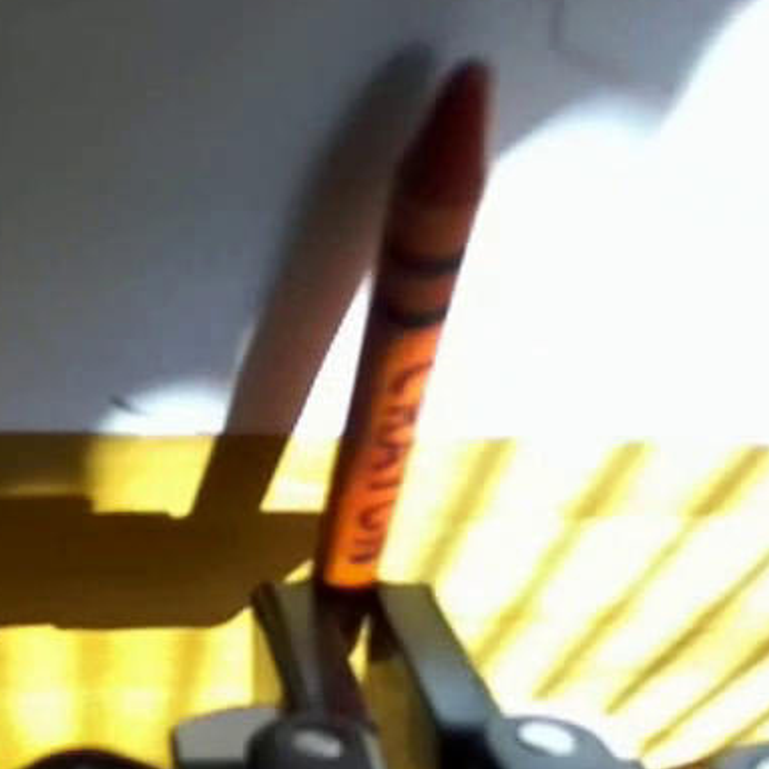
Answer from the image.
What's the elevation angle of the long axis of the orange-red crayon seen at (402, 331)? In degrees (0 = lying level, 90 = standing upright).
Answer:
11°
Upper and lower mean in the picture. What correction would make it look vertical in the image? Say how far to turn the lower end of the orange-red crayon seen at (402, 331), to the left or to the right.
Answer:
turn it to the right by 14°
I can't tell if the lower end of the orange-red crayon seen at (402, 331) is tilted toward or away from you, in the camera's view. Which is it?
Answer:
away from me
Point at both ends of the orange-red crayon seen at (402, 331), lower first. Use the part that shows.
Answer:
(338, 587) and (469, 61)
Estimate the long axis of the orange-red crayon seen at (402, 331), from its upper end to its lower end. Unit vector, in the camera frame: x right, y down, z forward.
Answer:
(-0.16, 0.66, 0.73)
